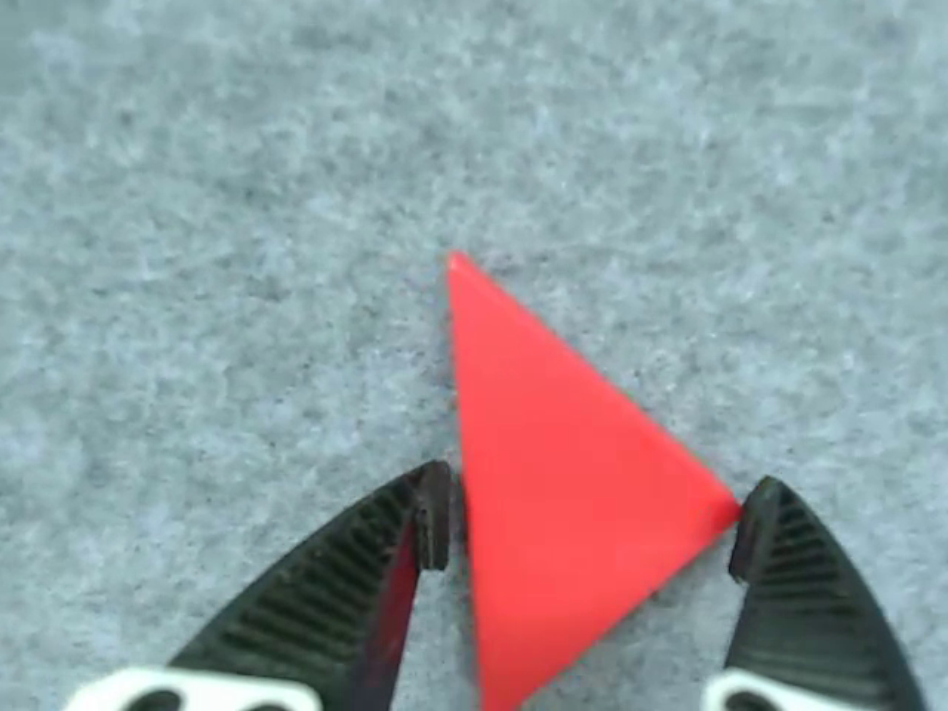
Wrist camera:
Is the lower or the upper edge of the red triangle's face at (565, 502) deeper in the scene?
Lower
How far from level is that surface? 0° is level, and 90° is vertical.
5°
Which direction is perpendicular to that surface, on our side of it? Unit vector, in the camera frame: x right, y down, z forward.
(-0.05, 0.22, -0.98)
